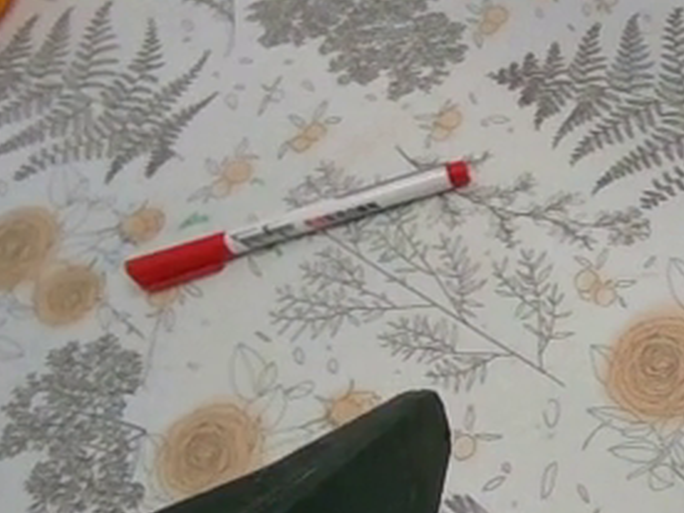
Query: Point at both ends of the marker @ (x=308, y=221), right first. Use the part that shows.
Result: (x=467, y=169) and (x=131, y=279)
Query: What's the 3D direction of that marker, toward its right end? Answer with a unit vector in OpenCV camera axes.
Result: (0.90, -0.32, -0.29)
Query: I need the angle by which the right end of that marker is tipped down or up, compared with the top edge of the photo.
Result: 18 deg up
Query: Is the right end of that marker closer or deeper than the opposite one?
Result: closer
